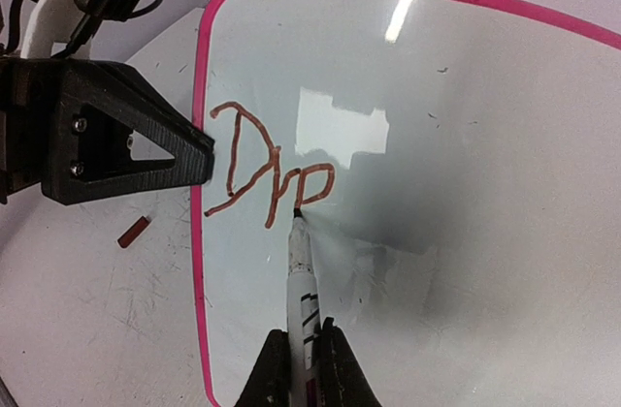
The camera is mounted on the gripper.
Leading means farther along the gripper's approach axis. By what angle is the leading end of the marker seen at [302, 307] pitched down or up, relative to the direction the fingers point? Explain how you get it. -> Ends: upper [298, 208]; lower [307, 406]
Axis, lower to upper (right, down, forward): x=-0.05, y=-0.53, z=0.84
Fingers: x=-0.02, y=-0.52, z=0.85
Result: 1 degree up
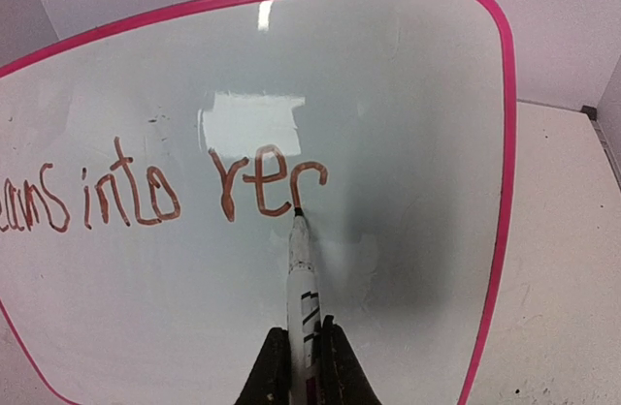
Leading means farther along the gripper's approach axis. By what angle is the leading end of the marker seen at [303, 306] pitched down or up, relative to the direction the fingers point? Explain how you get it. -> Ends: upper [299, 207]; lower [306, 404]
Axis, lower to upper (right, down, forward): x=-0.04, y=-0.44, z=0.90
Fingers: x=-0.02, y=-0.52, z=0.85
Result: 5 degrees down
